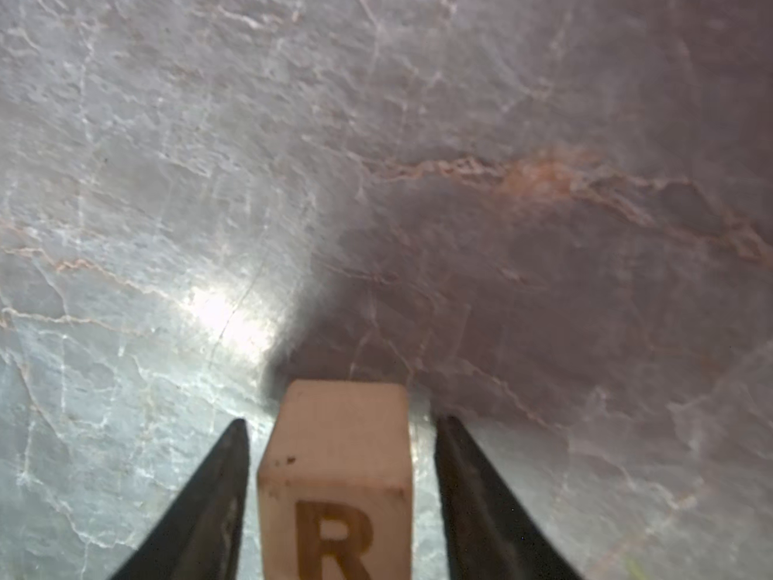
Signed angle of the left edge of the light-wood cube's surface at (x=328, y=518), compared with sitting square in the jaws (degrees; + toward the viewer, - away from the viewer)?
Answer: -2
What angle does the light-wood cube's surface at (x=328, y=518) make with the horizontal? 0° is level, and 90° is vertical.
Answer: 4°
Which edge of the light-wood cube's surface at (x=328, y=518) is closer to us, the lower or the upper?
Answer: Upper
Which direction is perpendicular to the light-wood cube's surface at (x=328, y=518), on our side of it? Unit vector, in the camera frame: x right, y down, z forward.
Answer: [0.07, 0.37, -0.93]
